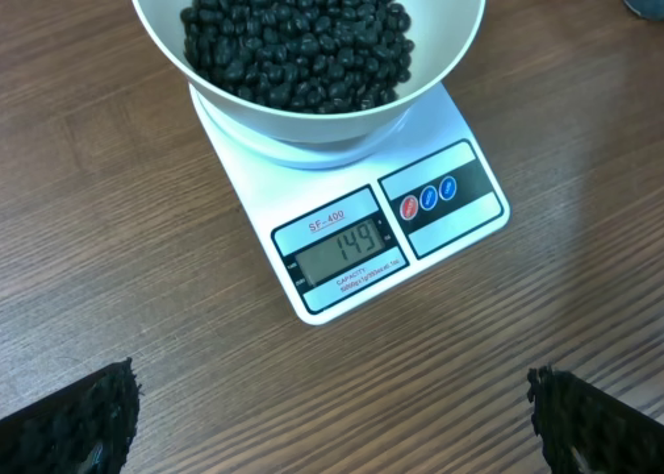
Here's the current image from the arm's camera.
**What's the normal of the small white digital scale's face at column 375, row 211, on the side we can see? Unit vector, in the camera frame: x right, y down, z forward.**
x=0.12, y=-0.12, z=-0.99

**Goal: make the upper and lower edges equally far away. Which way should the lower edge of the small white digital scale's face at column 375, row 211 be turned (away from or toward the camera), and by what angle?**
turn it away from the camera by 11°

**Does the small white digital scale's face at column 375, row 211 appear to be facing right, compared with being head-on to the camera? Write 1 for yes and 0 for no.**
1

